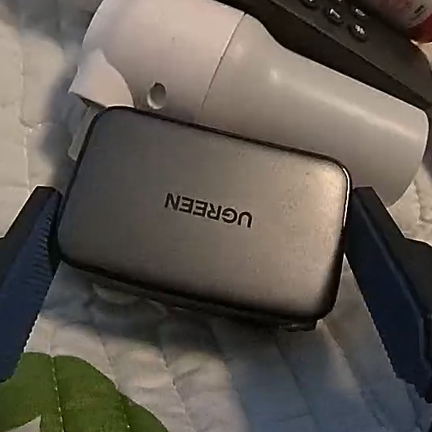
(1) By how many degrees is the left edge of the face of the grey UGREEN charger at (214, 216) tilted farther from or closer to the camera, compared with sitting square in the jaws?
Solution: 2° closer to the camera.
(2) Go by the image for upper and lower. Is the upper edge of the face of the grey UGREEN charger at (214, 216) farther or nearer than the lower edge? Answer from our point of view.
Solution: Farther.
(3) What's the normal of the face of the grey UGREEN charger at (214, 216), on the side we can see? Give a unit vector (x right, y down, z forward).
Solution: [0.08, -0.23, -0.97]
